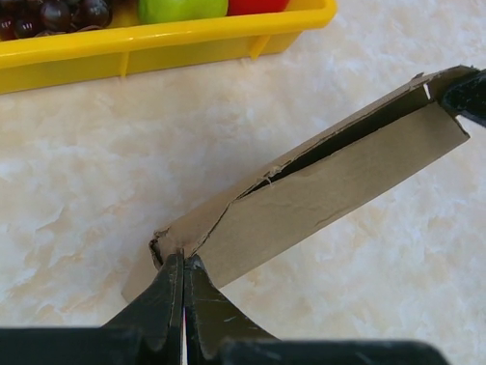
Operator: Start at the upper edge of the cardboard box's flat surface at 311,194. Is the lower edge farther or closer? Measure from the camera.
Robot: closer
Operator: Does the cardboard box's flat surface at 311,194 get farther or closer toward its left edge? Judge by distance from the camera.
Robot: closer
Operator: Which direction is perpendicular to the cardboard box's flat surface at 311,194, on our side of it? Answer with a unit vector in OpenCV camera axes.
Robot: (0.45, -0.20, -0.87)
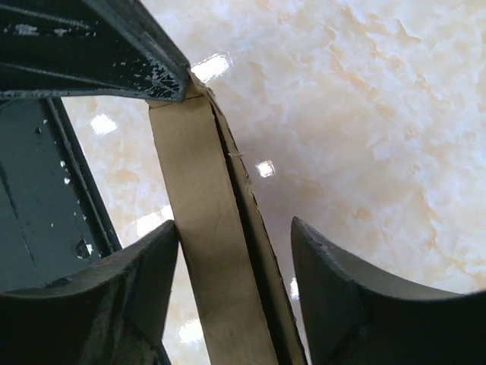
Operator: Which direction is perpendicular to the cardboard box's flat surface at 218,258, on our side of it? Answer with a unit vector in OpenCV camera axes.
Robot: (-0.19, 0.01, -0.98)
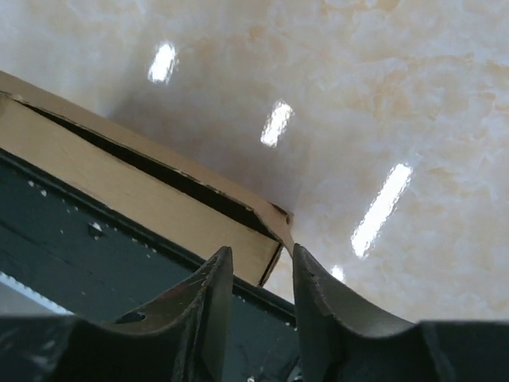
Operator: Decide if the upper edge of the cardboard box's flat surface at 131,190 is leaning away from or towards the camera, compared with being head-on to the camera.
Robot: towards
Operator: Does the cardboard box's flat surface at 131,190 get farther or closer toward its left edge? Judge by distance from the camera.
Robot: farther
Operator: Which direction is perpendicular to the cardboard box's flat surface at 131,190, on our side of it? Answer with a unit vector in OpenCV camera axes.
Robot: (-0.17, 0.13, -0.98)
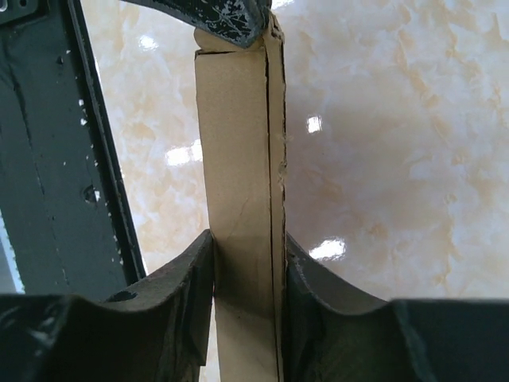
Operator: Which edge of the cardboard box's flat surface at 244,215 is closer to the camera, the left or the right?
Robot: right
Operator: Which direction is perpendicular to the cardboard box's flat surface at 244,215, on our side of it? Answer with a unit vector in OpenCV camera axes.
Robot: (-0.28, 0.24, -0.93)
